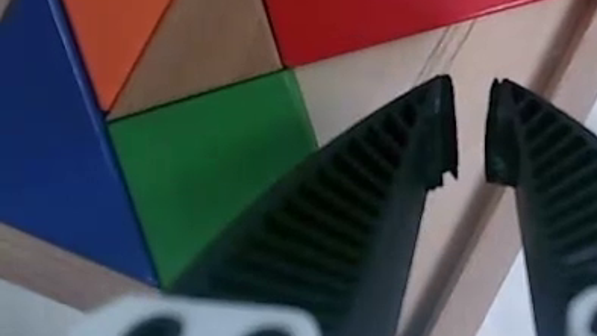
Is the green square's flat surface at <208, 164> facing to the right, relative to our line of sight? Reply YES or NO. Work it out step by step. Normal (right, down, forward): x=-0.11, y=0.25, z=-0.96
Result: NO
